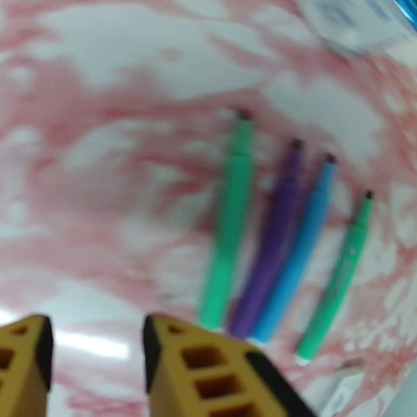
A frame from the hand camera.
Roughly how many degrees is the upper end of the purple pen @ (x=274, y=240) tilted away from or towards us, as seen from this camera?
0 degrees.

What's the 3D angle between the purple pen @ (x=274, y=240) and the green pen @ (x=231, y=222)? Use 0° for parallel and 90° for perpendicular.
8 degrees.

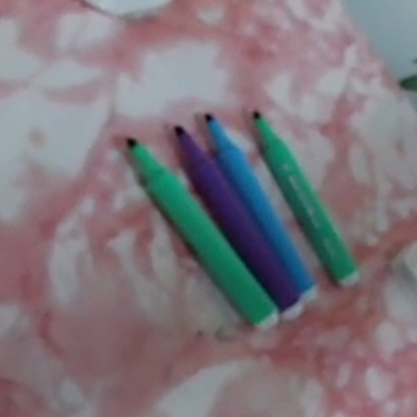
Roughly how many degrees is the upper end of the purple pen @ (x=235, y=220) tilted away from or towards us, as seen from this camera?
4 degrees away from us.

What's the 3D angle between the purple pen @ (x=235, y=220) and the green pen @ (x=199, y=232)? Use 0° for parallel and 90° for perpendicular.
9 degrees.

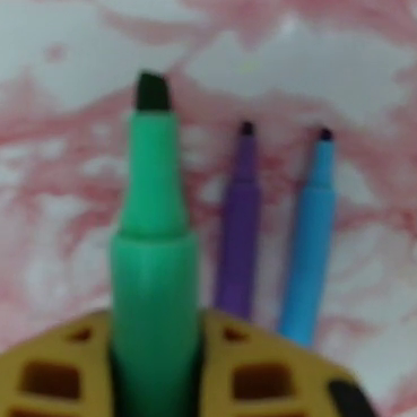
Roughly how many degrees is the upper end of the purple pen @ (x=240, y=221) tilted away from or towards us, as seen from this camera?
8 degrees away from us.

